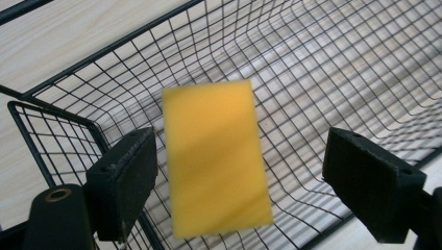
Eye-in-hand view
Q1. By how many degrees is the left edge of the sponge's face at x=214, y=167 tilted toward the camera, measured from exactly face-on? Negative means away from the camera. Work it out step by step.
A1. Normal (right, down, forward): [0.00, -0.20, -0.98]
Result: -1

